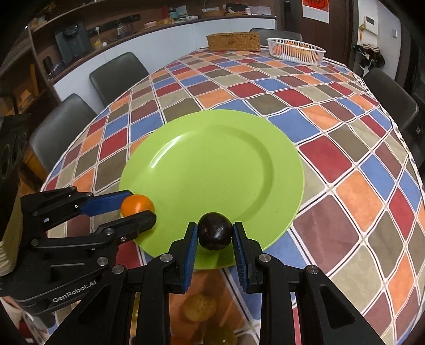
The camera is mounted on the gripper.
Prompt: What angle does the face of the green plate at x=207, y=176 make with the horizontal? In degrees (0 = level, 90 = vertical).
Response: 2 degrees

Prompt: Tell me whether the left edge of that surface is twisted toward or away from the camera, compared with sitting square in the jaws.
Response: away

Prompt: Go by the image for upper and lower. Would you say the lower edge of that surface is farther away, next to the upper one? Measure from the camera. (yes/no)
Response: no

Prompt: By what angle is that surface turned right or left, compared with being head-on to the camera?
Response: left by 13 degrees

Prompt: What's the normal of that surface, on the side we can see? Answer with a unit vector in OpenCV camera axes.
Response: (-0.16, -0.57, -0.80)

